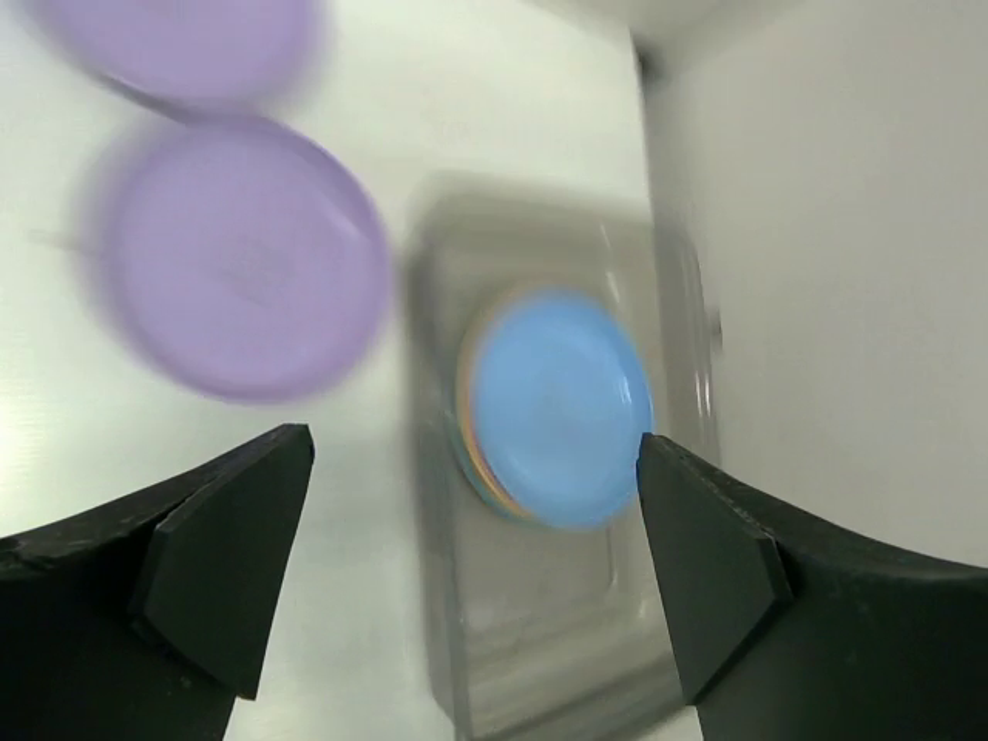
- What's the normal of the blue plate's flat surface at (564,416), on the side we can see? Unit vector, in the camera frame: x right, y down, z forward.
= x=0.50, y=-0.20, z=-0.84
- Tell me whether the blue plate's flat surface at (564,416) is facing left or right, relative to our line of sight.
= right
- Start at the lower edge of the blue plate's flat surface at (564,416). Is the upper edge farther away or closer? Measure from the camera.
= farther away
